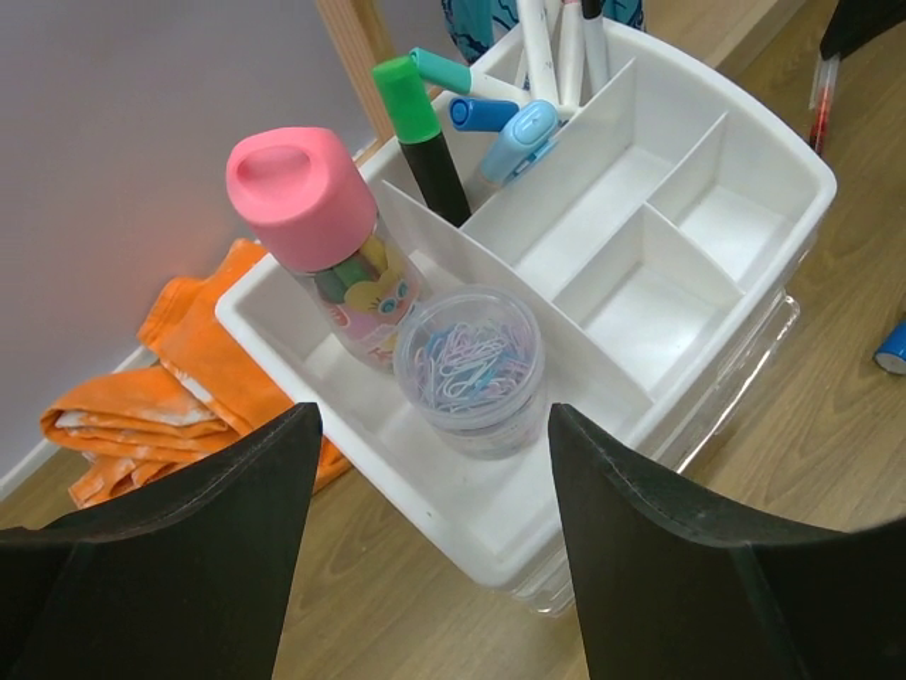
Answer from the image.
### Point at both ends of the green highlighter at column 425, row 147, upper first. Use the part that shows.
column 391, row 59 and column 456, row 227

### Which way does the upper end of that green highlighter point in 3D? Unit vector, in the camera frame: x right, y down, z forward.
x=-0.34, y=-0.76, z=-0.55

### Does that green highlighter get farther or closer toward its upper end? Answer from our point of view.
Closer.

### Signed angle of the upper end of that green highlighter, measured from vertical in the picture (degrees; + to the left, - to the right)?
21

